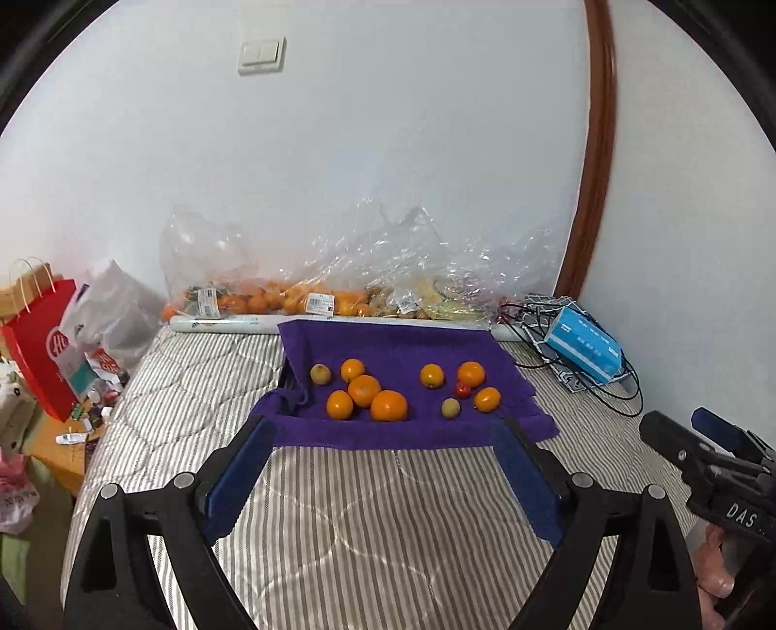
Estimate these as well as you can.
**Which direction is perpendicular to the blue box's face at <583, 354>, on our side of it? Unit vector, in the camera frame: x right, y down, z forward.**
[-0.62, 0.38, -0.69]

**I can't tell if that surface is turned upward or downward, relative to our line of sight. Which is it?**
down

